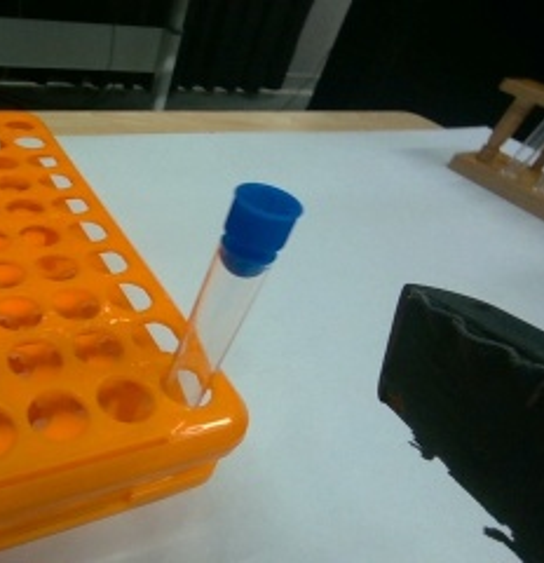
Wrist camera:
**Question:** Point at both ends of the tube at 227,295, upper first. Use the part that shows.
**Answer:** 274,186 and 181,400

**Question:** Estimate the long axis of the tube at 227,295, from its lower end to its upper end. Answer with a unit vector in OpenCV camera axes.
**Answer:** (0.35, -0.74, -0.57)

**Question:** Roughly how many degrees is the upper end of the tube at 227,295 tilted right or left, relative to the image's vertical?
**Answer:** Right by 23°.

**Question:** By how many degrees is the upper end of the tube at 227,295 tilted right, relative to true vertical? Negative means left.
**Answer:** 0

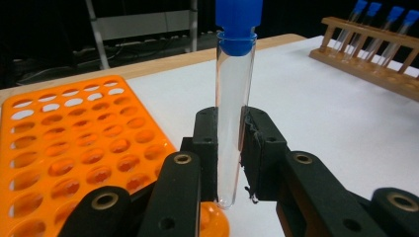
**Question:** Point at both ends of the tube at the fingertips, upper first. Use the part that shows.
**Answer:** 236,32 and 225,209

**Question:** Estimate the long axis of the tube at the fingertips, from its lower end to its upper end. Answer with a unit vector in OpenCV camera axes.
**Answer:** (-0.01, -0.84, -0.55)

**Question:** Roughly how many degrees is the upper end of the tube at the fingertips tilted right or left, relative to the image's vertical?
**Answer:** Right by 3°.

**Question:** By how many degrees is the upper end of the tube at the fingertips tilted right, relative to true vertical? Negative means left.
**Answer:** -5

